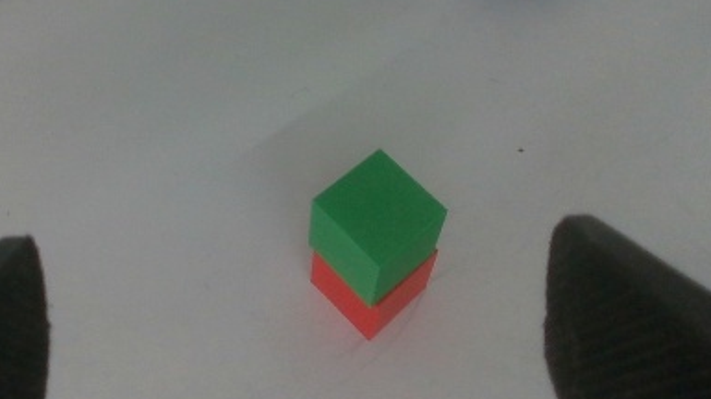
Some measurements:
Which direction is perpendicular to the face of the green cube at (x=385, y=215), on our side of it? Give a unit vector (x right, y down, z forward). [0.13, -0.31, -0.94]
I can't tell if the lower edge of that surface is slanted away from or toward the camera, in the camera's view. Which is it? toward
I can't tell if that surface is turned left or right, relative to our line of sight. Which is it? right
